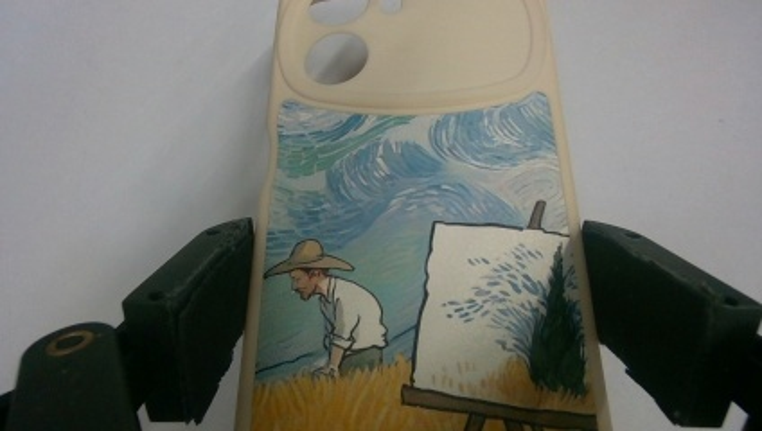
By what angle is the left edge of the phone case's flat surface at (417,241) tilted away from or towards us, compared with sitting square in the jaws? 2 degrees away from us
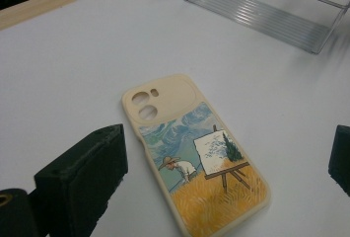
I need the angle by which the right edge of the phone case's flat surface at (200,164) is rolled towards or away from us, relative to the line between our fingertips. 4 degrees away from us
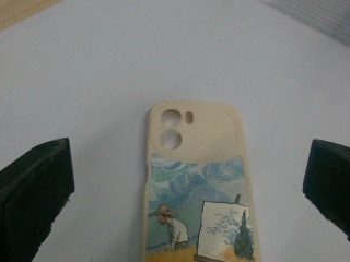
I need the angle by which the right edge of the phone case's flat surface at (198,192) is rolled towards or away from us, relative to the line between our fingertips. 3 degrees away from us
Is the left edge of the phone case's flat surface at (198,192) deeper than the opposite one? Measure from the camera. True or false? false
